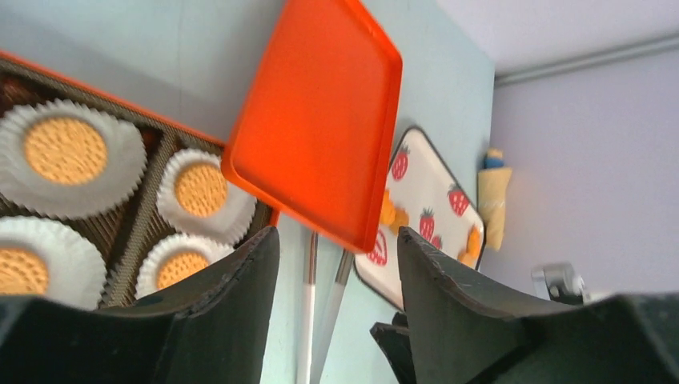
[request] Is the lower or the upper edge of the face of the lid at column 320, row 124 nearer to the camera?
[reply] The lower edge
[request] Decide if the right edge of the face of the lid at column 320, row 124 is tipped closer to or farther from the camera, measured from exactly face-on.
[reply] Farther
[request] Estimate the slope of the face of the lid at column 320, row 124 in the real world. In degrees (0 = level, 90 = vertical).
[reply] 7°
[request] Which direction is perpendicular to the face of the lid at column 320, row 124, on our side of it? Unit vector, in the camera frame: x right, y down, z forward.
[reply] [0.71, -0.12, -0.70]
